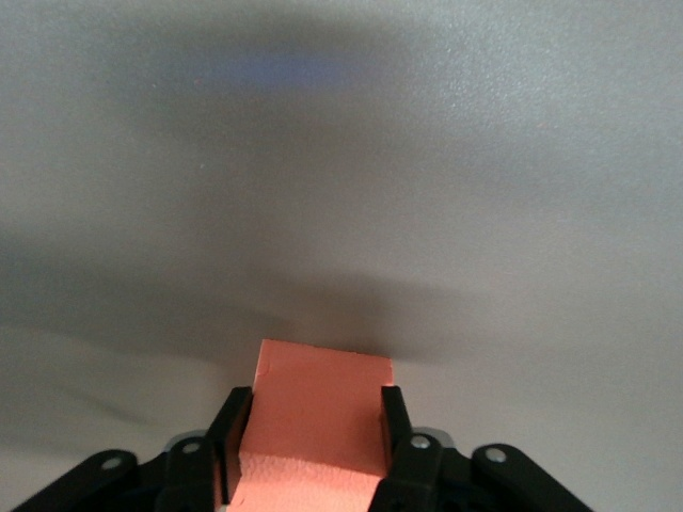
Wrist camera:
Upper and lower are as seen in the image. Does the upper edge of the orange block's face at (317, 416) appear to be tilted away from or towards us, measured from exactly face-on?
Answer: Away.
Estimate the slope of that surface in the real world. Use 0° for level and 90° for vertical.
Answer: 88°.
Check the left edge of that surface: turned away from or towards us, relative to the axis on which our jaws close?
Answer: Towards.
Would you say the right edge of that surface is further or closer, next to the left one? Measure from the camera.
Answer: Further.
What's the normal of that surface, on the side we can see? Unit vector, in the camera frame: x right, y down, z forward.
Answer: [0.14, -0.89, -0.43]
